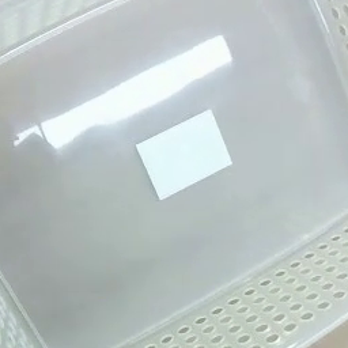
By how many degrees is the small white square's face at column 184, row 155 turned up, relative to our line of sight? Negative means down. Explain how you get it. Normal (right, down, forward): (0.34, 0.13, -0.93)
Result: -6
